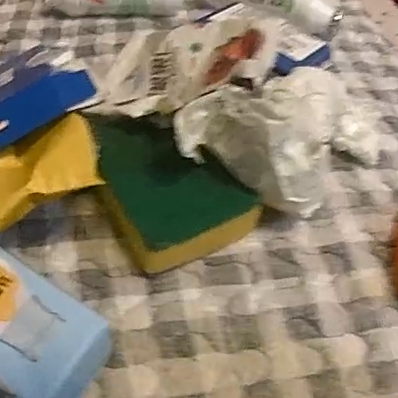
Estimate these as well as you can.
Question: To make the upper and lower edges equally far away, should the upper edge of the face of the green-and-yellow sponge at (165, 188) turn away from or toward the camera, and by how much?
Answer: turn it 38 degrees toward the camera

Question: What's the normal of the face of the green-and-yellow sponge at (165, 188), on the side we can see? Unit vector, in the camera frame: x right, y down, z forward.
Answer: [0.04, -0.60, -0.80]

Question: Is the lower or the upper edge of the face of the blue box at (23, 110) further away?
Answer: upper

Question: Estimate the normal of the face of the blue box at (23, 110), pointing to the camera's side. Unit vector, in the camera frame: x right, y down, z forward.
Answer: [0.01, -0.29, -0.96]

